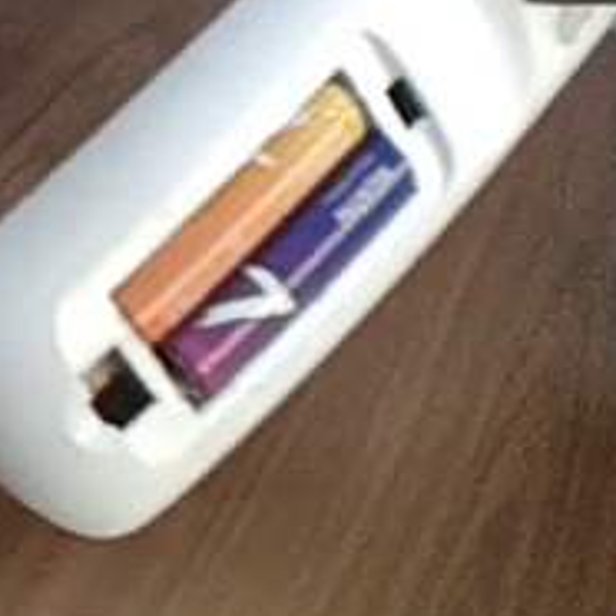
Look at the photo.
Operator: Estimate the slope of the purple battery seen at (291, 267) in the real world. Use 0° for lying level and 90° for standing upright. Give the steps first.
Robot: Ends: upper (399, 153); lower (180, 376)
Axis, lower to upper (right, down, forward): (0.69, -0.66, 0.29)
Up: (0.61, -0.39, -0.69)
Result: 28 degrees.
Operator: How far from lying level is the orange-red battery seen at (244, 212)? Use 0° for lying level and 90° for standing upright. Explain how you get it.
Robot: Ends: right (356, 98); left (129, 323)
Axis, left to right (right, down, forward): (0.69, -0.66, 0.30)
Up: (0.61, -0.39, -0.69)
Result: 28 degrees.
